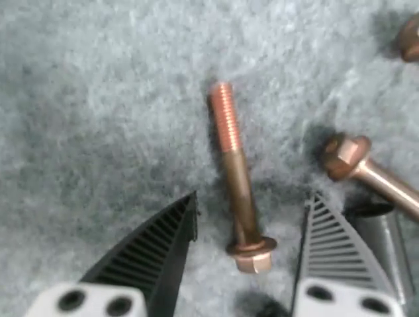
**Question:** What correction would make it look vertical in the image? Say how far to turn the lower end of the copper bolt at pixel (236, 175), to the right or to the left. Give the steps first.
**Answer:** Ends: lower (255, 273); upper (218, 83)
Result: Turn it to the left by 11°.

